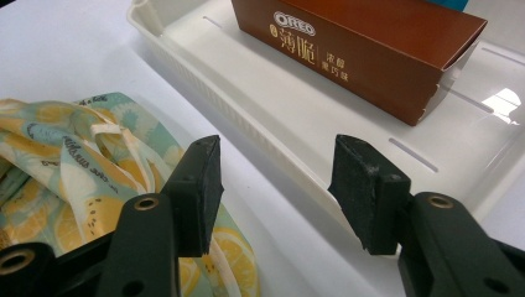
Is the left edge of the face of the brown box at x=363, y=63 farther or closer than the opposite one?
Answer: farther
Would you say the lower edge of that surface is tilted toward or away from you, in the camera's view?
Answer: away from me
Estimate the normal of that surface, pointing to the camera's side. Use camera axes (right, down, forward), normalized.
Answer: (-0.70, 0.67, -0.25)
